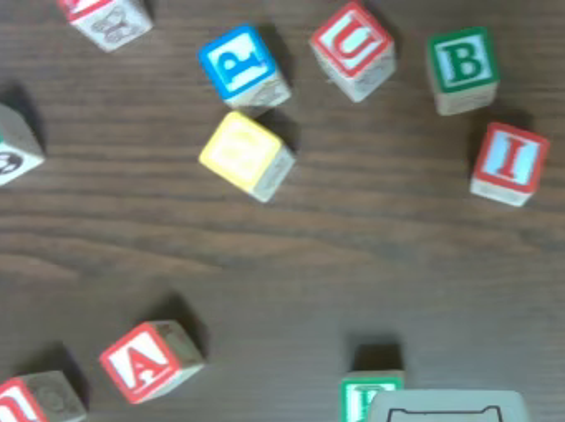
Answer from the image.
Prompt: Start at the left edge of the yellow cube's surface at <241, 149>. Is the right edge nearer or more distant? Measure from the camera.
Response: nearer

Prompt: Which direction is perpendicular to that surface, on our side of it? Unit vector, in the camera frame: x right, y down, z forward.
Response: x=-0.25, y=-0.17, z=-0.95

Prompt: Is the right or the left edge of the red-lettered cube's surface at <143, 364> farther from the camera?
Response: the left edge

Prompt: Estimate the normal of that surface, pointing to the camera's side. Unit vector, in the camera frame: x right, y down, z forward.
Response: x=-0.25, y=-0.17, z=-0.95

